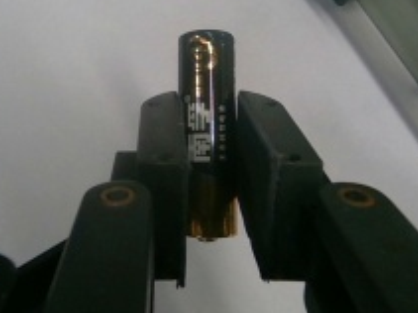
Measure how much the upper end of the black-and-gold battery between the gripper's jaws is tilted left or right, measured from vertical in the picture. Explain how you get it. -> Ends: upper (205, 30); lower (214, 240)
Result: 3 deg left
